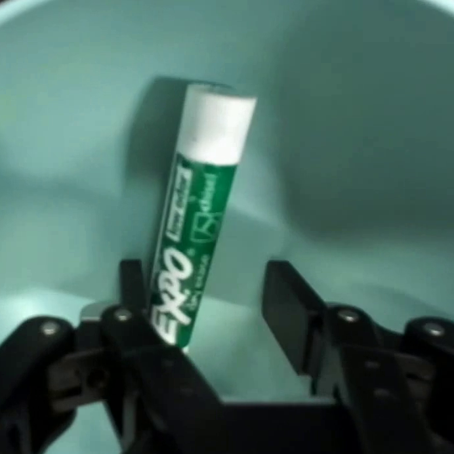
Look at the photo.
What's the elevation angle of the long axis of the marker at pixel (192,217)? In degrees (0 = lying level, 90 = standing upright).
0 deg
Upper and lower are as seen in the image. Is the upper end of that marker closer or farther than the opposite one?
closer
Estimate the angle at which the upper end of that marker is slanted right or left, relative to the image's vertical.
right by 12 deg
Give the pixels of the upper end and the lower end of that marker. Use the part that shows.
(221,86) and (164,343)
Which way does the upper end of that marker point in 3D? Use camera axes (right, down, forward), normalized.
(0.22, -0.89, -0.39)
